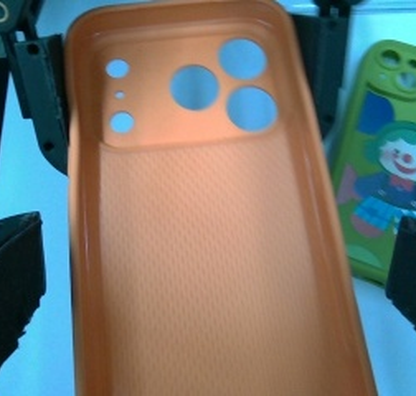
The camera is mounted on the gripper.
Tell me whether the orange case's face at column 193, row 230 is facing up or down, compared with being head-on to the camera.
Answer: up
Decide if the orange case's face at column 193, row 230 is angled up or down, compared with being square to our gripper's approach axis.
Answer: up
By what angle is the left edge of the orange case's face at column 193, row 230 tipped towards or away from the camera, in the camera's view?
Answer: 3° towards the camera
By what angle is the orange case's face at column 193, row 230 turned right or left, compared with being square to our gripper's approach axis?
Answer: 0°
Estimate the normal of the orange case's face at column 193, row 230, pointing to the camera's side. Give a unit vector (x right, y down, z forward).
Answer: [0.09, -0.24, -0.97]
